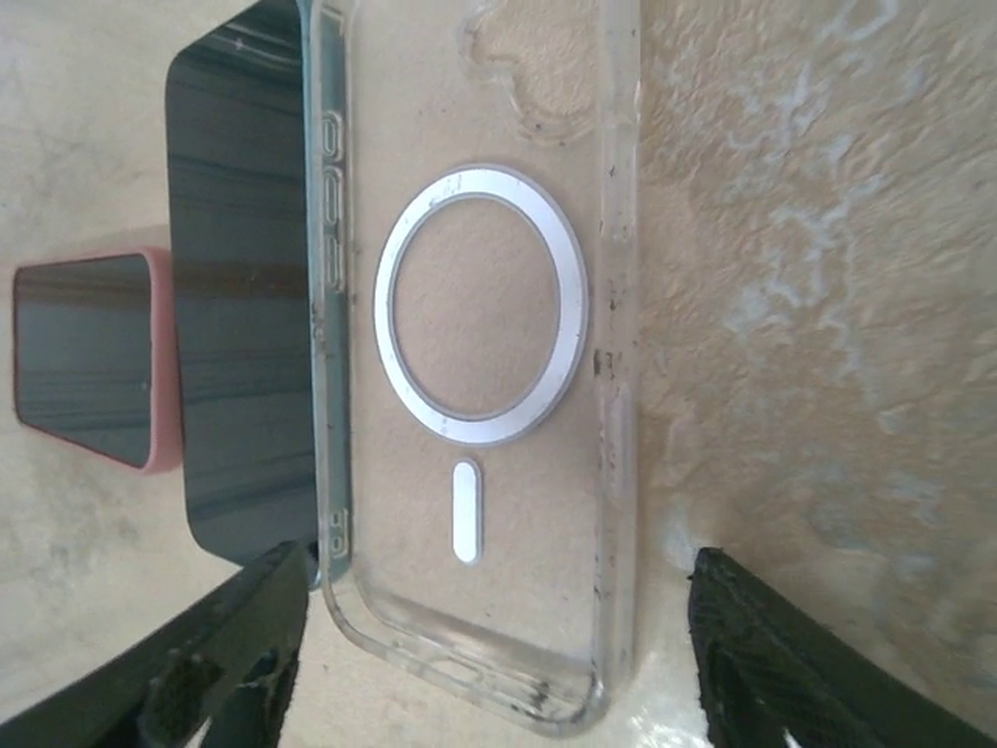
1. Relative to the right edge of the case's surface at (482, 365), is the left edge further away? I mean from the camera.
yes
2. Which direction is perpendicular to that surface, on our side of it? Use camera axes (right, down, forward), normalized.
x=-0.60, y=0.04, z=-0.80
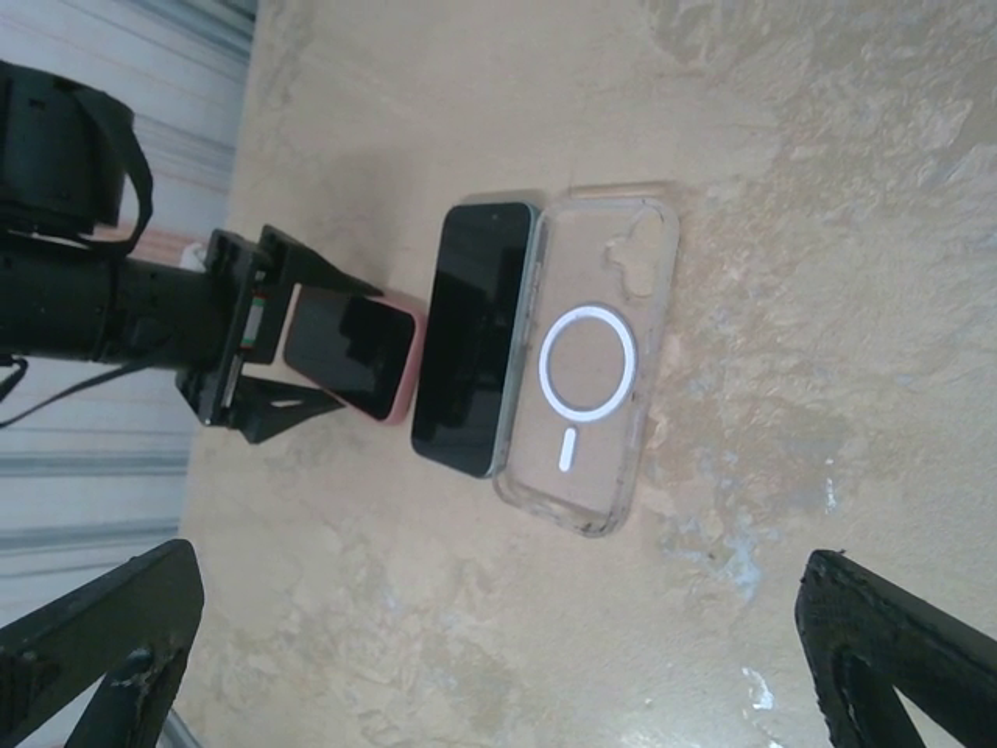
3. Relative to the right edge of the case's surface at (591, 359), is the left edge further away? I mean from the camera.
yes
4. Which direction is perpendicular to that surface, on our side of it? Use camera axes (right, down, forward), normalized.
x=-0.68, y=-0.10, z=-0.73
